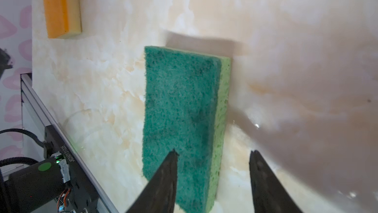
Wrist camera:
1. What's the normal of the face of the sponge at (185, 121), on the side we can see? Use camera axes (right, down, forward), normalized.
(-0.63, 0.26, -0.74)
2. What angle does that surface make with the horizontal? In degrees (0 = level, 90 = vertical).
0°.
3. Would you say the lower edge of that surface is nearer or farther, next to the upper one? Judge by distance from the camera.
Farther.
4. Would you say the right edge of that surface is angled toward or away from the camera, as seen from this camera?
Toward the camera.
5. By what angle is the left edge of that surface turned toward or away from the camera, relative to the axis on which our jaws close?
Away from the camera by 32°.
